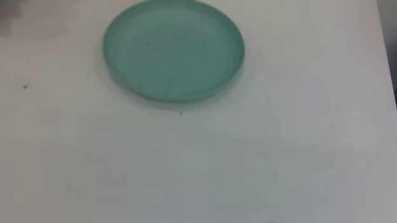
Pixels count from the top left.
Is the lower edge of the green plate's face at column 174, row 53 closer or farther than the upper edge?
closer
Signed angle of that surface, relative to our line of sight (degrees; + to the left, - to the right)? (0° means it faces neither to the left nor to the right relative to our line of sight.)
-1
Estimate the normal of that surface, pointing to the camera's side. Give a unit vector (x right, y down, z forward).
[0.07, -0.58, -0.81]
